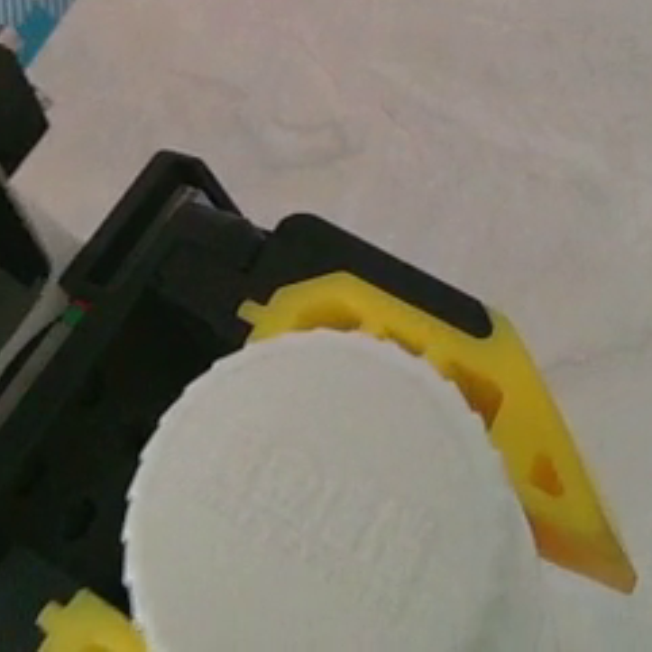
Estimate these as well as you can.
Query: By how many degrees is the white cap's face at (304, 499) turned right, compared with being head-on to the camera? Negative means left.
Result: -11
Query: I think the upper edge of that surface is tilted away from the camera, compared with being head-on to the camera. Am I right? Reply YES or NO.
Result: YES
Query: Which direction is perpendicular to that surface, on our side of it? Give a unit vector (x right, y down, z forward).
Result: (-0.17, -0.38, -0.91)
